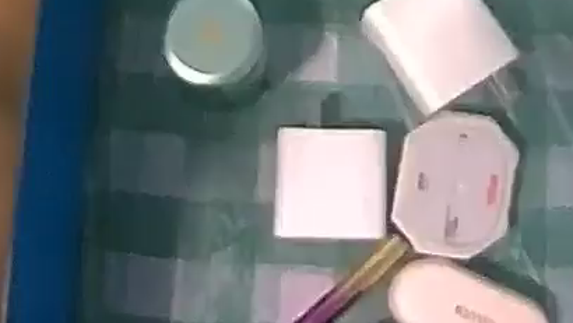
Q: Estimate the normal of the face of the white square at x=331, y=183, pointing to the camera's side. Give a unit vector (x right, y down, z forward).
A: x=-0.03, y=-0.11, z=-0.99
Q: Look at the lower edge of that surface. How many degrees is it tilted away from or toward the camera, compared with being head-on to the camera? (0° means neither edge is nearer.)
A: 5° toward
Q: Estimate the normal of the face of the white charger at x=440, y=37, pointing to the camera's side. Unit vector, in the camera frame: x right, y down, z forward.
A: x=-0.04, y=-0.08, z=-1.00
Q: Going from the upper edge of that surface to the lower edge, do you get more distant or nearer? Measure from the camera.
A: nearer
